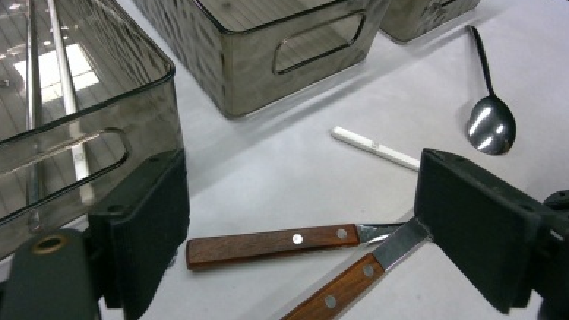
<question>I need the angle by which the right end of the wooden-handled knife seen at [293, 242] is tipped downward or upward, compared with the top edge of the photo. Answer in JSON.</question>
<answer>{"direction": "up", "degrees": 7}</answer>
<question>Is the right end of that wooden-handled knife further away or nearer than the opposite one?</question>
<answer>Further away</answer>
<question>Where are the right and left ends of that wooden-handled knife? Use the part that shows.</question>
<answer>[402, 228] and [186, 255]</answer>
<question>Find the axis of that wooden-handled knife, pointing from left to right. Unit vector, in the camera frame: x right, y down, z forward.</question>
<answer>[0.97, -0.07, 0.23]</answer>
